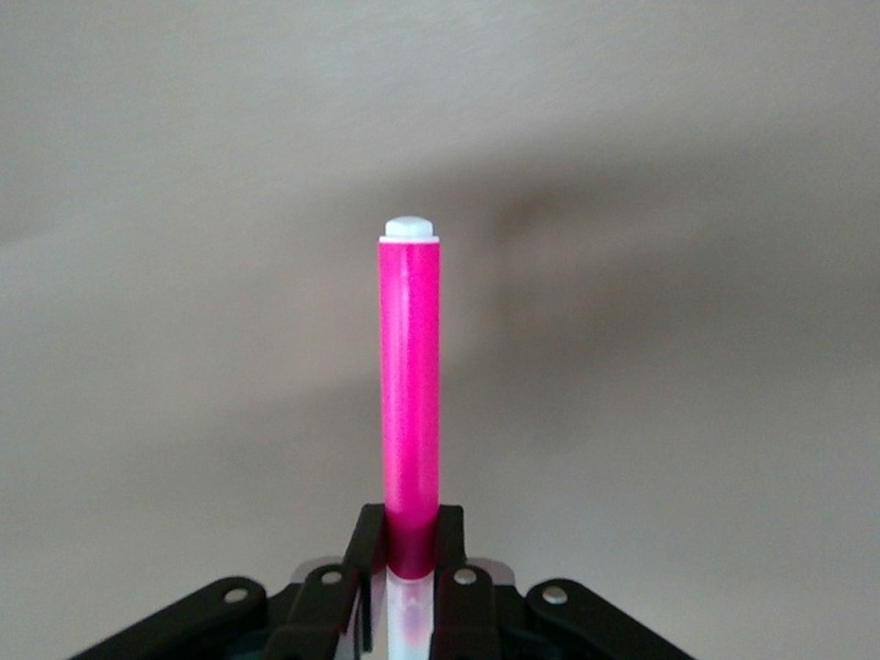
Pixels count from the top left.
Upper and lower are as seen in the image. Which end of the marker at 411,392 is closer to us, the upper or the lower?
the upper end
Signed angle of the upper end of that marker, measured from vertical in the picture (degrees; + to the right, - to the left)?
0
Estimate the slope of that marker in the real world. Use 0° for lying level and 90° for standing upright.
16 degrees
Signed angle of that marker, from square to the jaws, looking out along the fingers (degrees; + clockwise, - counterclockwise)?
1
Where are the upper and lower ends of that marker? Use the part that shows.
410,217 and 413,579
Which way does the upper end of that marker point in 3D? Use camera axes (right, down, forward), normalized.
(0.00, -0.99, -0.14)
